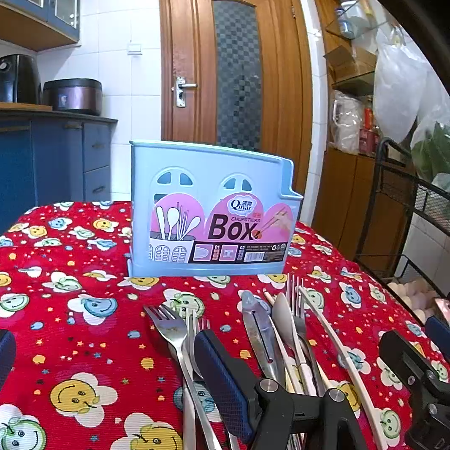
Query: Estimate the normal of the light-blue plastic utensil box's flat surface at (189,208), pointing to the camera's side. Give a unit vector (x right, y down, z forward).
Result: x=0.30, y=0.32, z=-0.90
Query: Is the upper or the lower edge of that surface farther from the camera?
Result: Lower.
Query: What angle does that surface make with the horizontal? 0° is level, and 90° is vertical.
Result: 88°.
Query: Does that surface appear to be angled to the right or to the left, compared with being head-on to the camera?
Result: Right.
